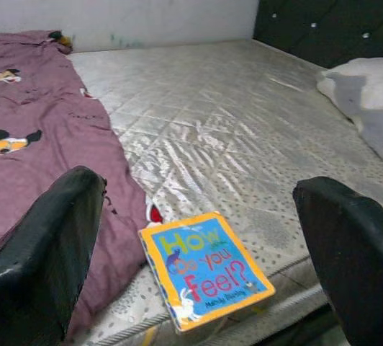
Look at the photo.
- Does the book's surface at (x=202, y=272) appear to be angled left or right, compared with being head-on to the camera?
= right
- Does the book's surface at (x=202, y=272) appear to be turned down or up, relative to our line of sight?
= up
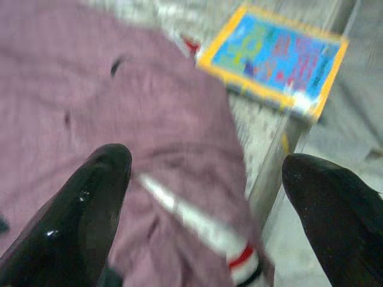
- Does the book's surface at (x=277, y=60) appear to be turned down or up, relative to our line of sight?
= up
